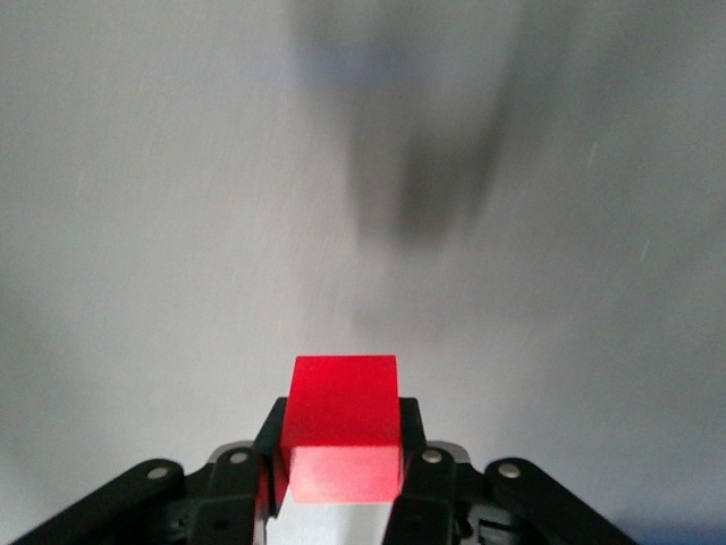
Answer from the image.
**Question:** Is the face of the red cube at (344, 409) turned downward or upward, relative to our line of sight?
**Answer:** Up

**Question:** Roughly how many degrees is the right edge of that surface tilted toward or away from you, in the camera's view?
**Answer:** Toward by 3°

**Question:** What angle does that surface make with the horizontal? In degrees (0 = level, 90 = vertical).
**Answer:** 90°

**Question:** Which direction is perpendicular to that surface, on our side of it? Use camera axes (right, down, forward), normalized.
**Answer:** (-0.01, -0.78, -0.63)

